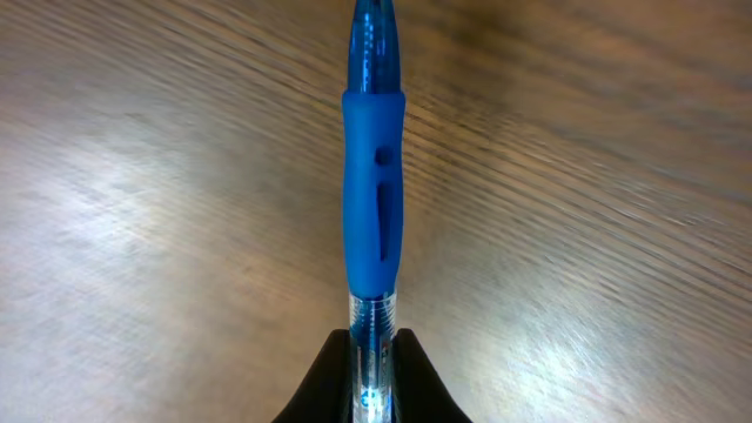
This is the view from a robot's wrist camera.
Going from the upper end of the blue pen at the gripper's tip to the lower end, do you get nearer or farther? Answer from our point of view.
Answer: Farther
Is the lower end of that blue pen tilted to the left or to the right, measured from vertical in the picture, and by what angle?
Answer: 1 degree to the left
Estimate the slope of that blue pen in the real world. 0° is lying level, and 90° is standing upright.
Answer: 10 degrees
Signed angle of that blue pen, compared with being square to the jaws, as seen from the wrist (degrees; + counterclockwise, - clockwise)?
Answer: 0
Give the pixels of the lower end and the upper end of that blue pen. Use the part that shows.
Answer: (x=370, y=422) and (x=374, y=0)
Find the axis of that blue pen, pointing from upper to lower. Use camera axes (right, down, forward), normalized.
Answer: x=-0.01, y=0.98, z=0.21
